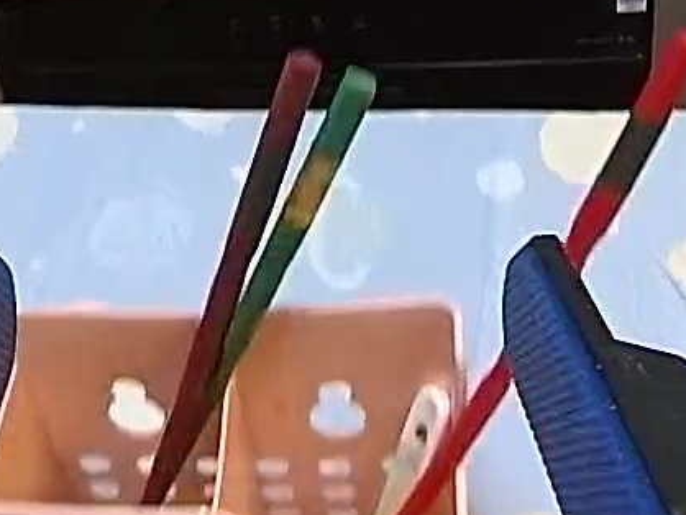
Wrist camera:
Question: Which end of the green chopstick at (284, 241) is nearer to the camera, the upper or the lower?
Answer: Upper.

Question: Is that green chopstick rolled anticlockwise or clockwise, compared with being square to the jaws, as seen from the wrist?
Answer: Clockwise.

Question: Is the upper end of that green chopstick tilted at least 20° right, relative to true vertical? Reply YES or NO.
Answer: YES

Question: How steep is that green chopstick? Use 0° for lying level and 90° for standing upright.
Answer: 61°.

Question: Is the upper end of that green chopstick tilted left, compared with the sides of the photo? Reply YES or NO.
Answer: NO

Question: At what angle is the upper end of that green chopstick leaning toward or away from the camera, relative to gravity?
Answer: Away by 4°.

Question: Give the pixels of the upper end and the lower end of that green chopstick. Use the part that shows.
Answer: (365, 68) and (202, 411)

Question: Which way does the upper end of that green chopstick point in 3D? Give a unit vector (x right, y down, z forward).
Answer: x=0.38, y=-0.74, z=-0.55

